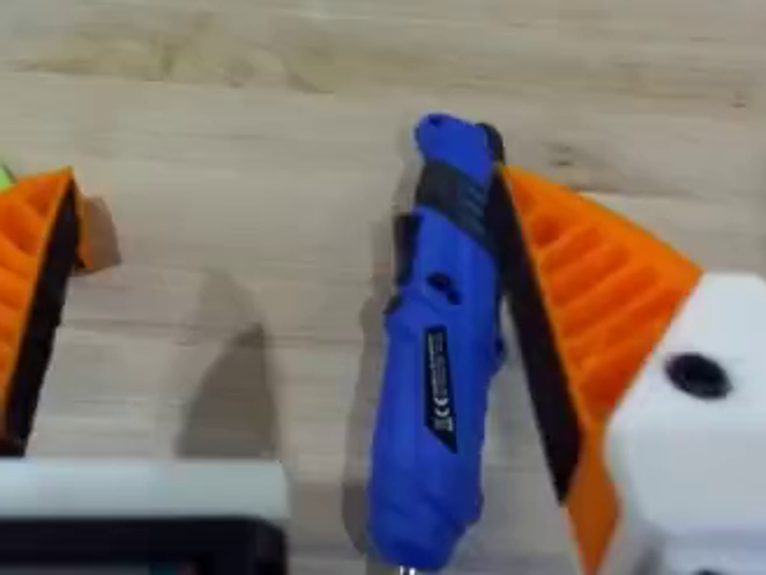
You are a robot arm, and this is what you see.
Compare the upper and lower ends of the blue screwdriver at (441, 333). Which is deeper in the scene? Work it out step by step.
Ends: upper (462, 117); lower (418, 572)
Axis, lower to upper (right, down, forward): (0.13, -0.95, 0.29)
Result: The upper end.

